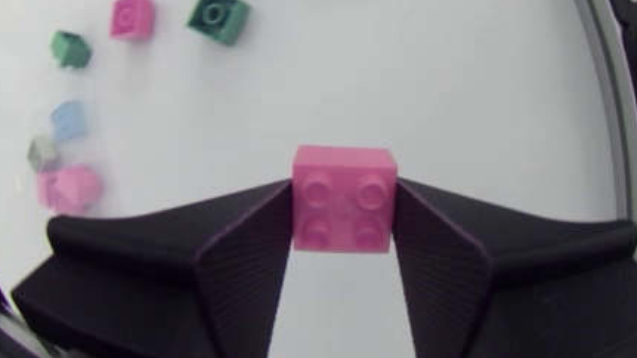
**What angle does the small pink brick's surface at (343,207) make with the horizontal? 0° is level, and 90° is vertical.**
8°

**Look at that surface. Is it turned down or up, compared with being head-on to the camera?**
down

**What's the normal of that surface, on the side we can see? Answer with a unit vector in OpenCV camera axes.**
[-0.08, 0.29, -0.95]

